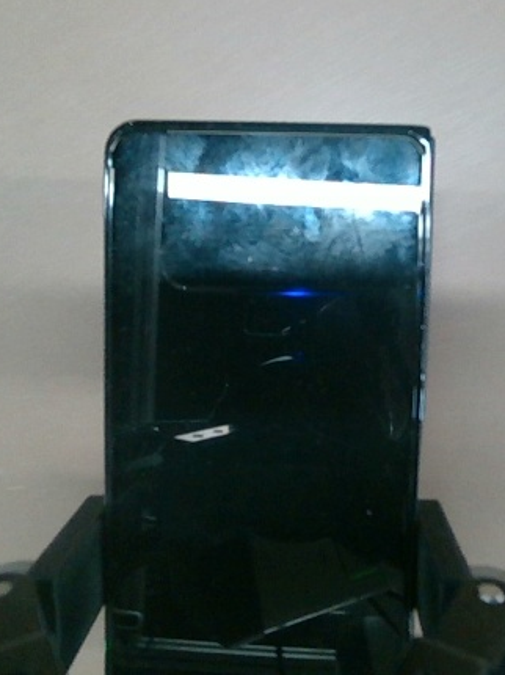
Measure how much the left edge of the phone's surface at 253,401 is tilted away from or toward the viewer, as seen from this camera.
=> 4 degrees away
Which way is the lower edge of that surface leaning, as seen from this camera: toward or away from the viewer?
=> Away
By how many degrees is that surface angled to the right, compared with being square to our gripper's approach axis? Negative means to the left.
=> 0
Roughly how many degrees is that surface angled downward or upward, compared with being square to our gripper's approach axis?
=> 0 degrees
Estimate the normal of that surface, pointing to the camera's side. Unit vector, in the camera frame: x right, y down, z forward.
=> x=-0.07, y=0.18, z=-0.98
